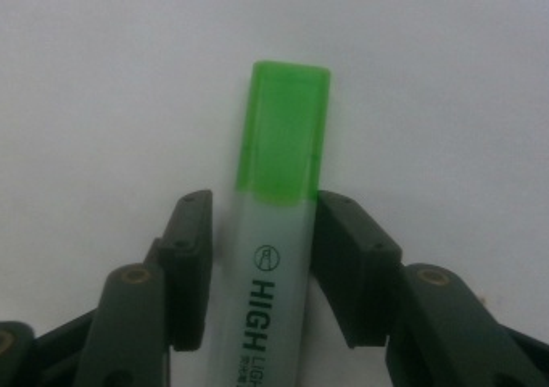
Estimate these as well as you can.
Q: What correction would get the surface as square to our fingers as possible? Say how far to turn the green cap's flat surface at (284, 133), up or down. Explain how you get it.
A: Normal (right, down, forward): [0.09, -0.05, -0.99]
Fingers: [-0.12, -0.31, 0.94]
Result: turn it down by 21°
